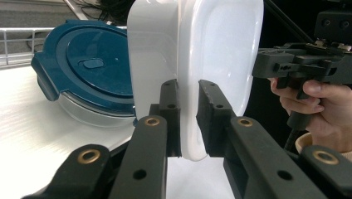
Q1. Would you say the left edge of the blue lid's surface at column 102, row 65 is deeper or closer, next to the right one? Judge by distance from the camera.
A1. closer

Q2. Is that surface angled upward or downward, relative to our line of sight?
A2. upward

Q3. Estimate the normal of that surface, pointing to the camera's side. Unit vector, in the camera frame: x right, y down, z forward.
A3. x=0.52, y=-0.57, z=-0.64

